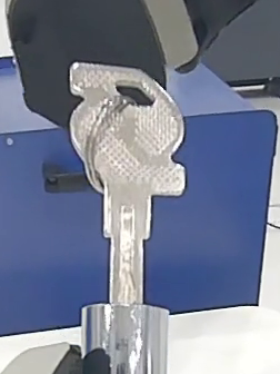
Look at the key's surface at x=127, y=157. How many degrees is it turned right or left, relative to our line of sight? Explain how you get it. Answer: Normal (right, down, forward): x=0.07, y=-0.47, z=-0.88
Result: 3 degrees right
